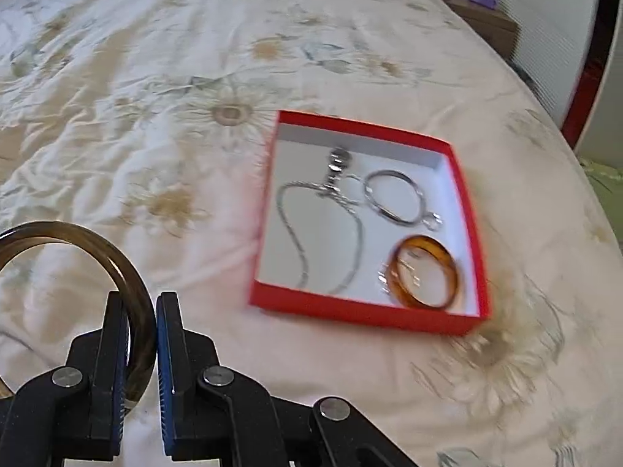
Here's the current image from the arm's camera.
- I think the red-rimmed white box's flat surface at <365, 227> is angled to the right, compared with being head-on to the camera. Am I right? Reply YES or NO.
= YES
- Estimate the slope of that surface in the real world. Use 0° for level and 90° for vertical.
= 3 deg.
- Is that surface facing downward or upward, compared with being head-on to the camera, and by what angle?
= 38 deg up.
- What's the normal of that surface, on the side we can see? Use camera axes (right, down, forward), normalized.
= [0.18, -0.58, -0.80]
